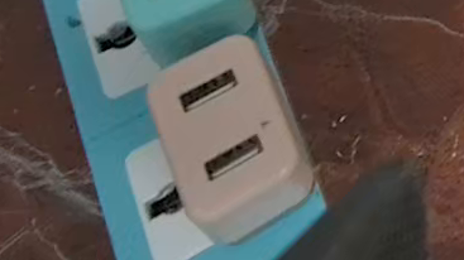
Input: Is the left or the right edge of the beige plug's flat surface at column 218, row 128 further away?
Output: Left
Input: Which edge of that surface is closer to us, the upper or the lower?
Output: Lower
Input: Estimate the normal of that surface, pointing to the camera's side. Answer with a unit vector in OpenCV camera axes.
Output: (-0.21, -0.19, -0.96)
